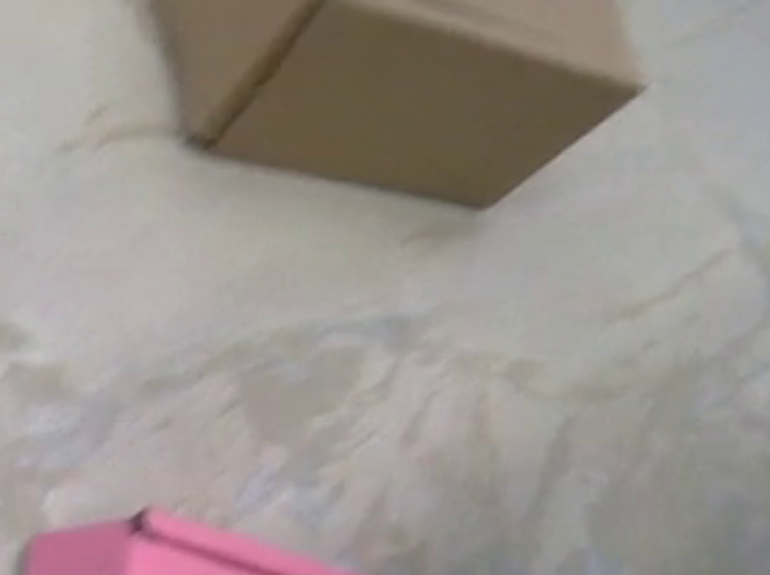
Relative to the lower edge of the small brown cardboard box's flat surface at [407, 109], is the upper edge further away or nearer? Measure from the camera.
Nearer
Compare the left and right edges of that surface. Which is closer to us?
Left
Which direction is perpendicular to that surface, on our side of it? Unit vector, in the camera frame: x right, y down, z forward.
x=0.20, y=0.87, z=-0.45
